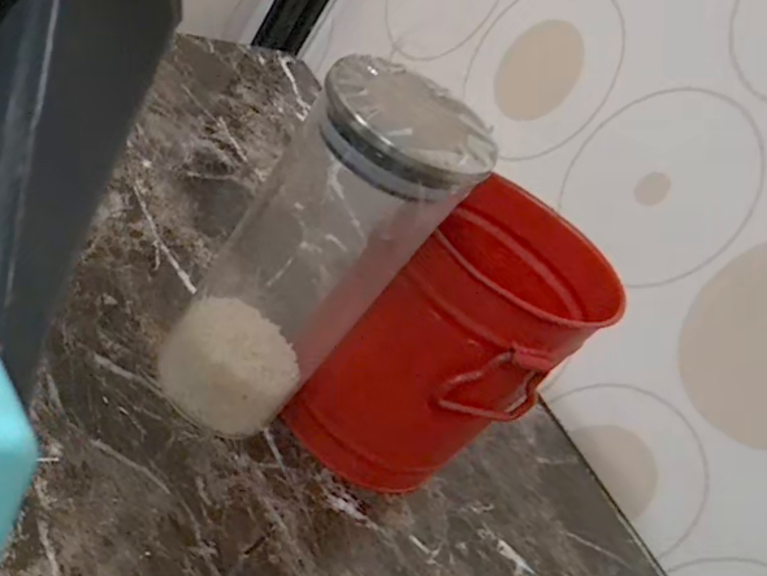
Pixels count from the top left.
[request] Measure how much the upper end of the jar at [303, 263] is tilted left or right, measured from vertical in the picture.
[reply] Right by 35 degrees.
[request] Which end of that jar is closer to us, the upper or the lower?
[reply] Upper.
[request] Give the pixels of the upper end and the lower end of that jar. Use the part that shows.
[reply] [430, 80] and [193, 421]
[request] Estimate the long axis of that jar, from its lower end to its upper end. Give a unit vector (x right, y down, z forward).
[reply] [0.53, -0.70, -0.47]
